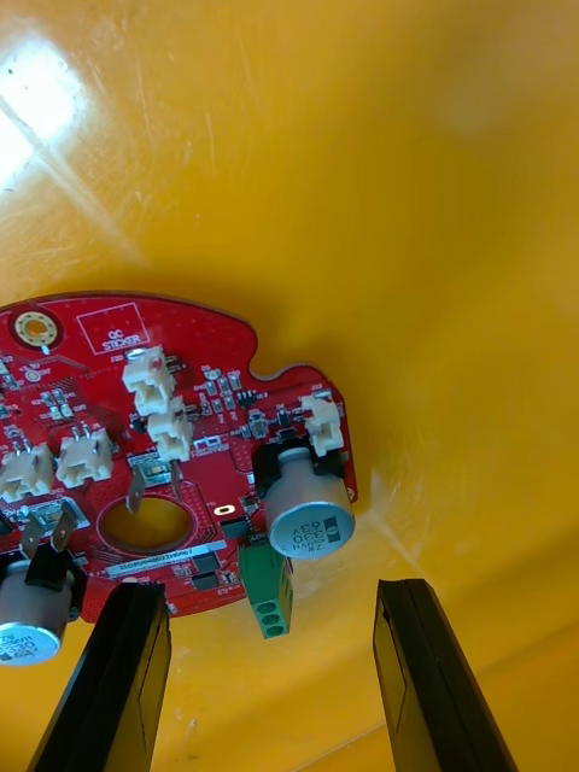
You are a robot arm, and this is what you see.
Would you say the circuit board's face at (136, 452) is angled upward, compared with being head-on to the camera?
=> No.
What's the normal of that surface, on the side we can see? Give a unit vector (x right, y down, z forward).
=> x=0.12, y=0.49, z=-0.86
